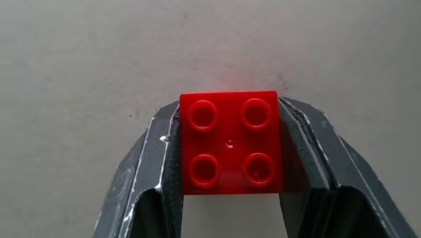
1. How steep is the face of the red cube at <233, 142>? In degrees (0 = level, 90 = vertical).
3°
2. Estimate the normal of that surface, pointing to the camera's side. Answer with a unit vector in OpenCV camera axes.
(-0.04, -0.09, -0.99)
